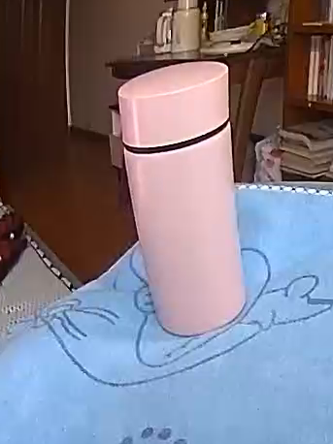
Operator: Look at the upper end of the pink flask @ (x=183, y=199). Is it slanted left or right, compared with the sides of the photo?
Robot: left
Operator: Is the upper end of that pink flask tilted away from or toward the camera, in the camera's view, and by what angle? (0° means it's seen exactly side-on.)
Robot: toward the camera by 26°
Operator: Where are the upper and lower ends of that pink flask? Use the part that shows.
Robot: (x=168, y=66) and (x=210, y=330)
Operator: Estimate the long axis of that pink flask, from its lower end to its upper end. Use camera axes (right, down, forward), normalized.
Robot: [-0.23, -0.87, -0.44]
